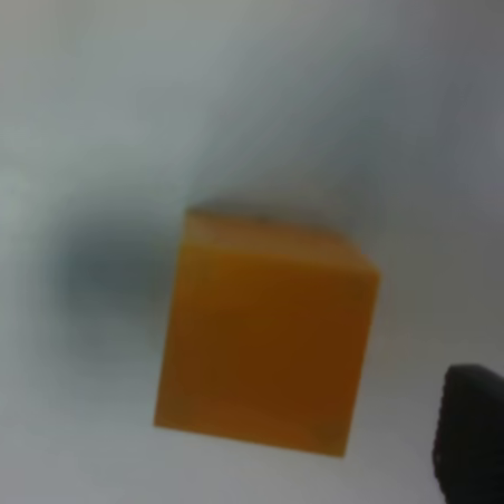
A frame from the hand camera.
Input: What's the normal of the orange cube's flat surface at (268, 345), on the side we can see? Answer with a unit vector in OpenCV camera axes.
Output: (0.09, 0.17, -0.98)
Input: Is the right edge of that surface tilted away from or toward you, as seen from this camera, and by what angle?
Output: 7° away
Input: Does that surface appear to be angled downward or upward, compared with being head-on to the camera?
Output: down
